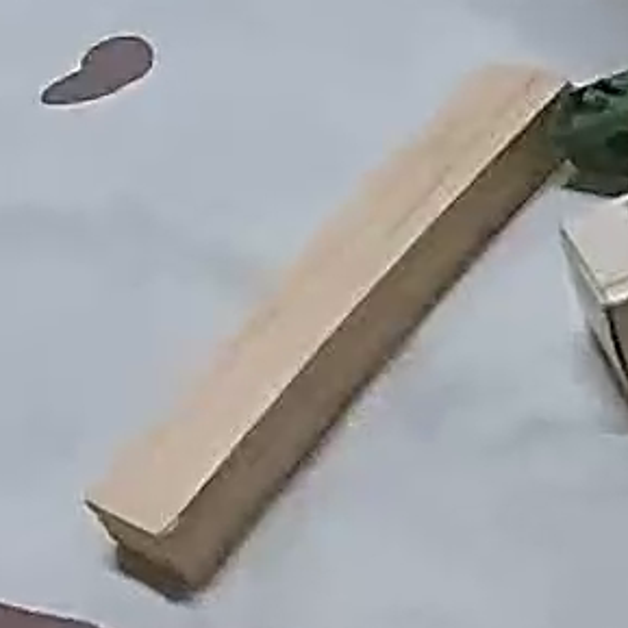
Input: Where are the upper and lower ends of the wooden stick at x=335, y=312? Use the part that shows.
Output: x=556, y=74 and x=128, y=562
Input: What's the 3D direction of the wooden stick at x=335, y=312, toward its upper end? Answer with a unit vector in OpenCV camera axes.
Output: (0.60, -0.68, 0.43)
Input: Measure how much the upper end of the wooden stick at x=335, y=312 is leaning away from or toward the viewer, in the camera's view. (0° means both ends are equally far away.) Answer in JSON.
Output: {"direction": "away", "degrees": 28}
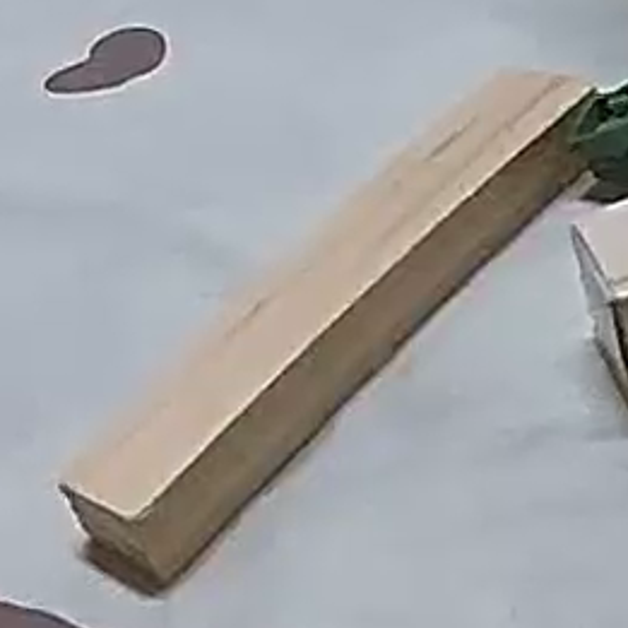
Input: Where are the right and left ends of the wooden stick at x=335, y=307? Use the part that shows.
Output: x=580, y=79 and x=104, y=549
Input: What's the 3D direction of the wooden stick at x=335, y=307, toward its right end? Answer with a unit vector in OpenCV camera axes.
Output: (0.63, -0.62, 0.47)
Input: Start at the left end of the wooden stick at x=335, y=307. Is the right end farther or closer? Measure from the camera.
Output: Farther.
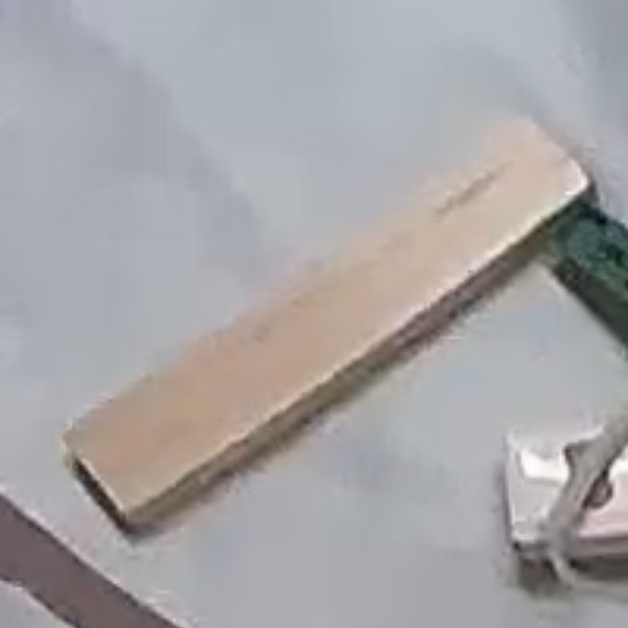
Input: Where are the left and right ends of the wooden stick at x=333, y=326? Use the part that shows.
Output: x=94, y=492 and x=567, y=149
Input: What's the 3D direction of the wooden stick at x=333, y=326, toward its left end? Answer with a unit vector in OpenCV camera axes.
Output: (-0.78, 0.62, -0.05)
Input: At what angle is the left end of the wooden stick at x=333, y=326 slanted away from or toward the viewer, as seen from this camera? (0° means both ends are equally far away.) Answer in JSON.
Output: {"direction": "toward", "degrees": 3}
